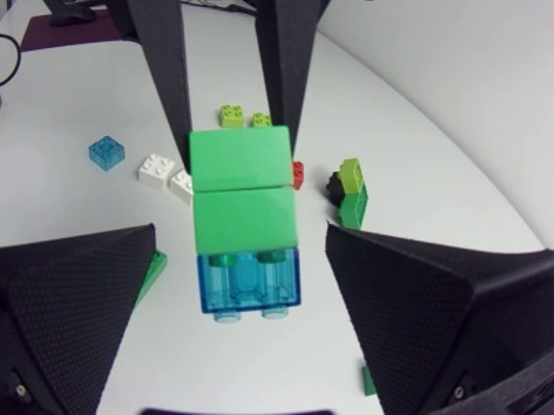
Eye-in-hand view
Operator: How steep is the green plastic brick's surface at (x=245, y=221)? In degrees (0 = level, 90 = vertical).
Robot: 41°
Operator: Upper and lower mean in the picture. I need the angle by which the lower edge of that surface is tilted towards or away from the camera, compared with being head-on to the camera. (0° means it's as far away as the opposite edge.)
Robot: 2° away from the camera
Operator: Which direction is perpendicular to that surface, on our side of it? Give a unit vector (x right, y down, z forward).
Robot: x=0.11, y=-0.01, z=-0.99
